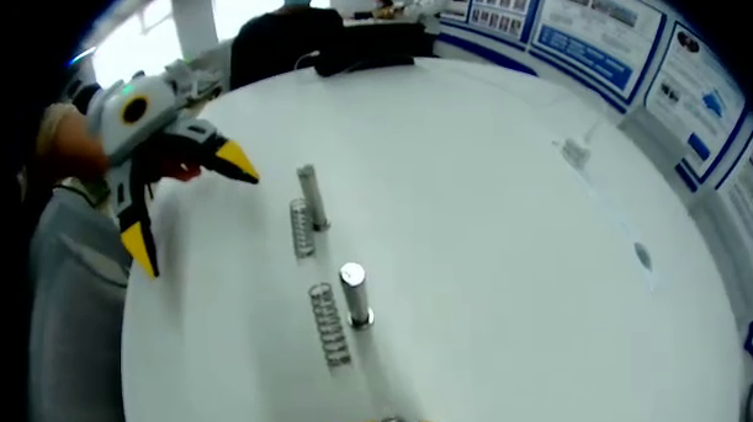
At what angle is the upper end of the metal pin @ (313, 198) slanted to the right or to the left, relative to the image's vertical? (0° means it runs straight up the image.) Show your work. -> Ends: upper (304, 166); lower (322, 230)
Result: Left by 16°
